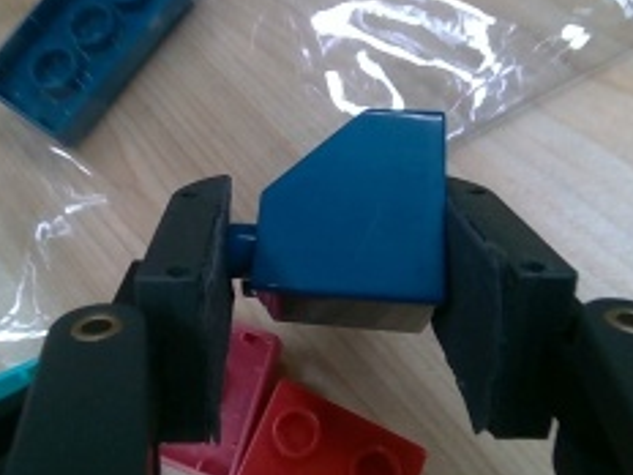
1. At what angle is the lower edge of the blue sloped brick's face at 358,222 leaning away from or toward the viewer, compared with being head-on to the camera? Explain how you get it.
Normal (right, down, forward): x=-0.03, y=-0.23, z=-0.97
Result: toward by 15°
